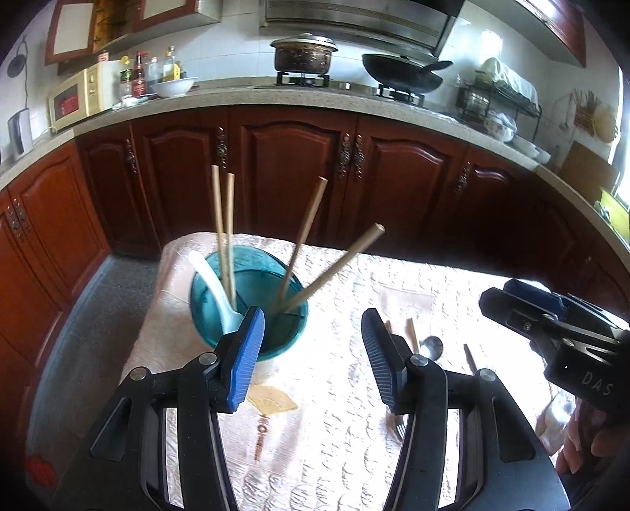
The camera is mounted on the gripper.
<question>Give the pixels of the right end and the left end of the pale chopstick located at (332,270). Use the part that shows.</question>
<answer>(382,226) and (282,314)</answer>
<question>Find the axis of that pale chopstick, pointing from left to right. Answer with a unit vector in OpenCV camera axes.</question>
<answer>(0.60, -0.60, -0.53)</answer>
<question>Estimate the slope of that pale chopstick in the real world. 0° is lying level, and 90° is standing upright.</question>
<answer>59°</answer>
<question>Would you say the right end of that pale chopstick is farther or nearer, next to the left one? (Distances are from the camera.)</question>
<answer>nearer</answer>
